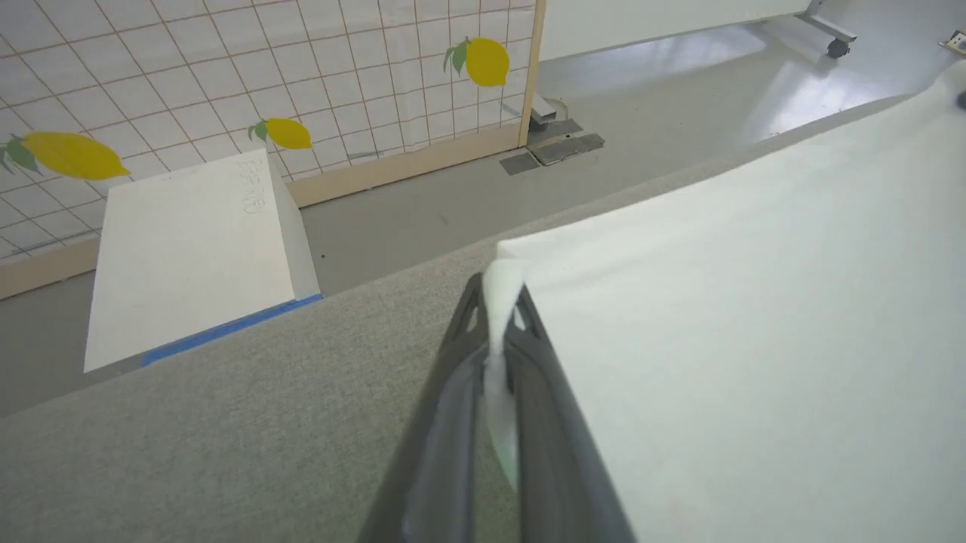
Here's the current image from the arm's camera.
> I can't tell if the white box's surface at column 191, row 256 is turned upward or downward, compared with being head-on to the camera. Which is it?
up
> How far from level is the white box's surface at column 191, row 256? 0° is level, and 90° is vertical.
1°
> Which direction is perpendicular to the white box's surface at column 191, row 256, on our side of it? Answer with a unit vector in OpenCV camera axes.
[0.03, -0.52, -0.85]
